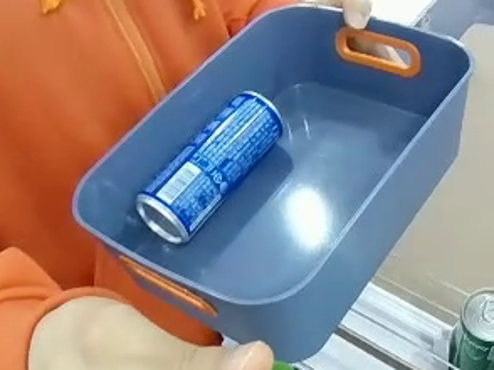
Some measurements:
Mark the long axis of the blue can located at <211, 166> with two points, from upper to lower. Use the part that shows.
<272, 104> and <152, 230>
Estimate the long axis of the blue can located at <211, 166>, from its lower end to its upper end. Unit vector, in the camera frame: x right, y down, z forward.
x=0.59, y=-0.67, z=0.45
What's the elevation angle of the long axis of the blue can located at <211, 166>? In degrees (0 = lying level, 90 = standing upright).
1 deg
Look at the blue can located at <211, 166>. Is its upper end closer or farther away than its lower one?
farther away
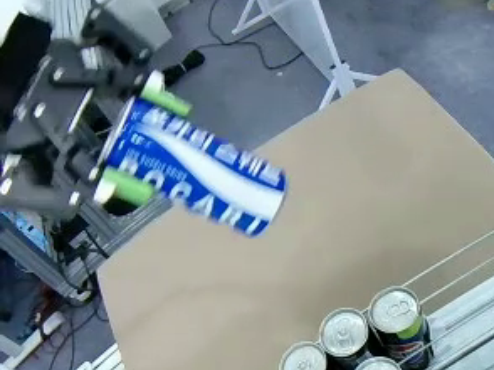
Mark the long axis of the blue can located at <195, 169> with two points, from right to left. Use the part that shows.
<276, 211> and <114, 127>
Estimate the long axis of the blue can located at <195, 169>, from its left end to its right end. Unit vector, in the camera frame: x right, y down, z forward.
x=0.83, y=0.44, z=0.34
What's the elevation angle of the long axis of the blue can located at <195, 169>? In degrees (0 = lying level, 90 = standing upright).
58 deg
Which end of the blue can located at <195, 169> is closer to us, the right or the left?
left
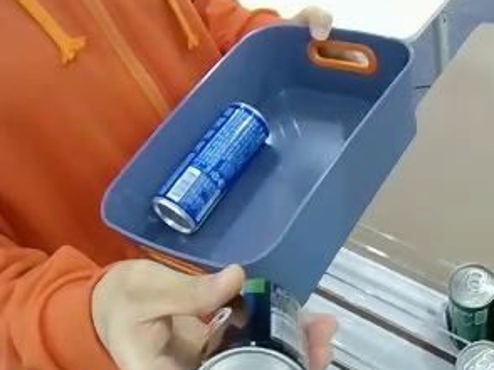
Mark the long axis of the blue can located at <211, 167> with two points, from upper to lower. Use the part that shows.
<259, 112> and <166, 223>
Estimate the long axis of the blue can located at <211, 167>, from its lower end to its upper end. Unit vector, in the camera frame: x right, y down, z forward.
x=0.56, y=-0.71, z=0.42
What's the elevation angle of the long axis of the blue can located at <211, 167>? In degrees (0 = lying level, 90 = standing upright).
2 deg
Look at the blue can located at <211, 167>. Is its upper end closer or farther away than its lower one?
farther away
